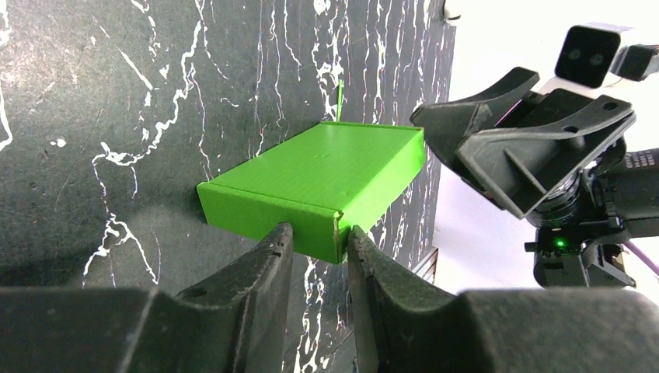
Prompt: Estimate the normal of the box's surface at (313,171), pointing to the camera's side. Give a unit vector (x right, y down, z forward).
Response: (-0.08, -0.89, -0.44)

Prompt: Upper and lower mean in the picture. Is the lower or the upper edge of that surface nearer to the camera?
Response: The lower edge.

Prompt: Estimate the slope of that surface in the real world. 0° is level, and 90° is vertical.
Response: 88 degrees.

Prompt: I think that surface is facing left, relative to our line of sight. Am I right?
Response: Yes.

